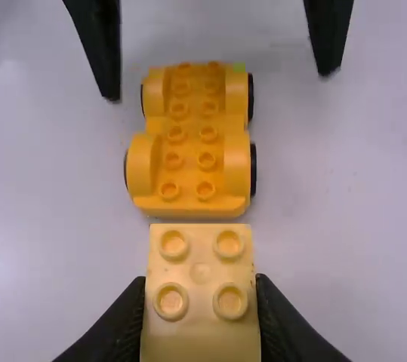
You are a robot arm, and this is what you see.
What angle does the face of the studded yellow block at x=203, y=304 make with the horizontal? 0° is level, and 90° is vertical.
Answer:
5°
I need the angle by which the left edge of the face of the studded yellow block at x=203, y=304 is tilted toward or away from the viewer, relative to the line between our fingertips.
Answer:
1° away from the viewer
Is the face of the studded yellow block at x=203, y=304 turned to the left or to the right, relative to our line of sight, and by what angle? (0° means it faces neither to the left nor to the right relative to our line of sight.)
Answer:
1° to the left
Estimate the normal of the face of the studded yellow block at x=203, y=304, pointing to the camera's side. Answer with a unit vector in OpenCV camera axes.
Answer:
[-0.01, -0.47, -0.88]
